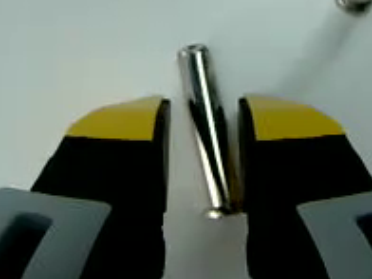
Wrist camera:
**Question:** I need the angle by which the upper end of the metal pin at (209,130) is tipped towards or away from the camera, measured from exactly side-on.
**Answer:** away by 6°

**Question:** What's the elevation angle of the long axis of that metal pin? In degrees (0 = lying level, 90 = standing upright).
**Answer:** 0°

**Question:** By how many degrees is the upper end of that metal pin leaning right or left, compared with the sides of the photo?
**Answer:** left by 13°

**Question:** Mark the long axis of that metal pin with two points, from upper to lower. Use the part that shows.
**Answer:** (190,45) and (229,215)

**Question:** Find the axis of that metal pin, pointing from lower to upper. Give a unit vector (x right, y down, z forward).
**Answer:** (-0.19, -0.98, 0.09)

